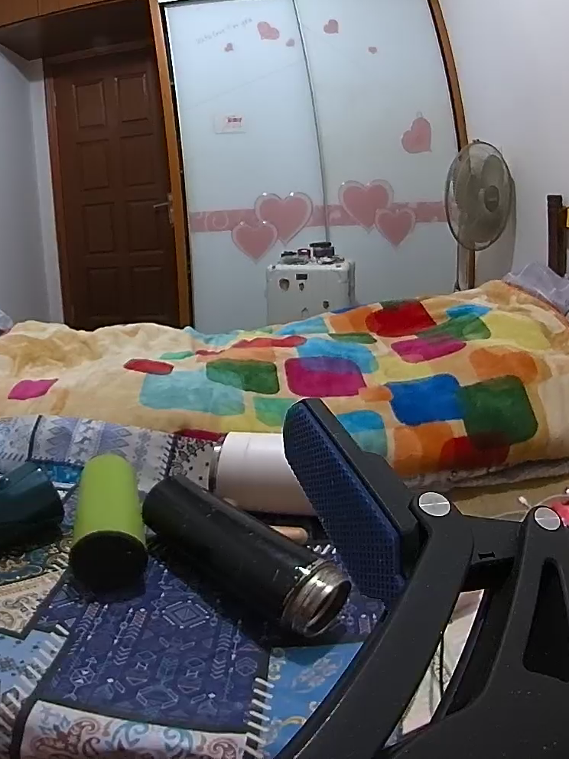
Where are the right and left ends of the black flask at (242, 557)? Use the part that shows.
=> (337, 617) and (150, 491)
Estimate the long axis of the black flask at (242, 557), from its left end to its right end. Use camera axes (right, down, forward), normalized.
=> x=0.76, y=0.22, z=-0.61
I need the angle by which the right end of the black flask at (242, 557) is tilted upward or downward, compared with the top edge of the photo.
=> Down by 34 degrees.
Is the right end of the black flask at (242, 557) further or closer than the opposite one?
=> Closer.
